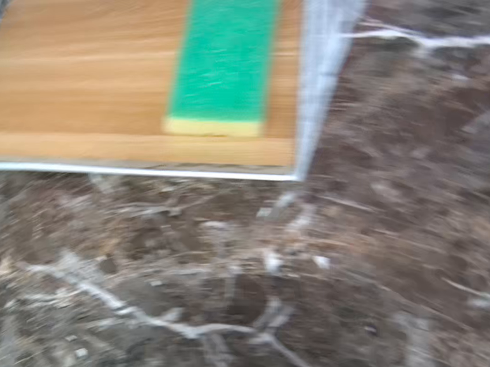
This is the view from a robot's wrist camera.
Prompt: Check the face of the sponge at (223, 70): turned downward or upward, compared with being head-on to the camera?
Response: Upward.

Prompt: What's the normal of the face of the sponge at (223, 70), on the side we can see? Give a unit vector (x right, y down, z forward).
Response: (0.03, -0.58, -0.81)

